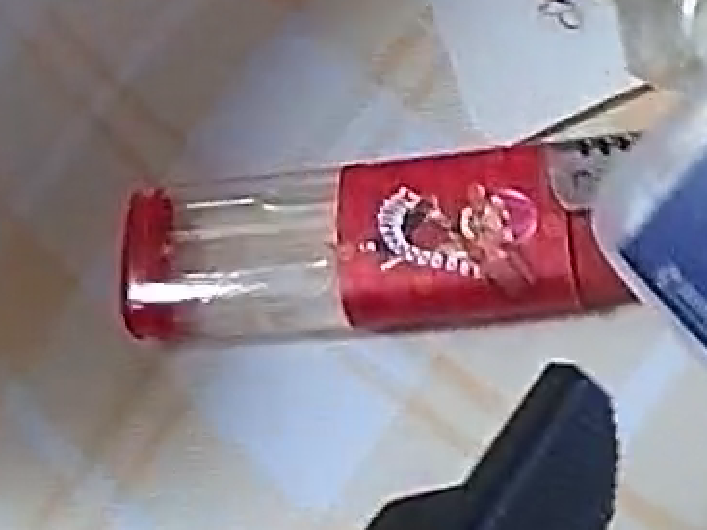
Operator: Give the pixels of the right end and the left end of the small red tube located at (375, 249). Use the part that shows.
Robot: (640, 222) and (115, 272)
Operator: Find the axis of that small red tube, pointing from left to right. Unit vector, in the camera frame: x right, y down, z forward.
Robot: [0.90, -0.09, -0.43]
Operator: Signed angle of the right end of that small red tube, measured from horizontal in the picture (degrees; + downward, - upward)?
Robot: -5
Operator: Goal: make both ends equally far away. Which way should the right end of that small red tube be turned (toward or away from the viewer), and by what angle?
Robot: Turn it away from the viewer by 26 degrees
